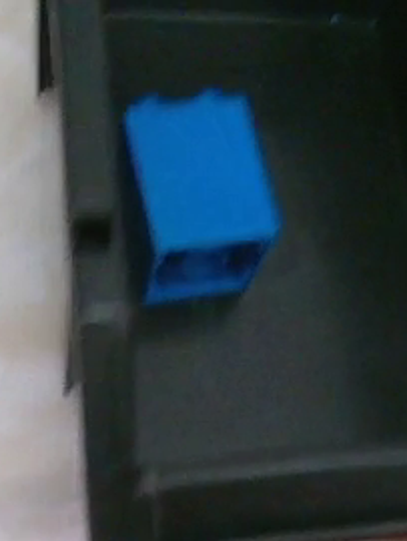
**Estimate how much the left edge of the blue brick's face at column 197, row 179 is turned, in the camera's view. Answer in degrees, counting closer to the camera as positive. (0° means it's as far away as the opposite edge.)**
14

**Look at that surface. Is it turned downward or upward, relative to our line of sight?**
Upward

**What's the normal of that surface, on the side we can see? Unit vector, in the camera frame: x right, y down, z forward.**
(0.22, -0.43, -0.88)

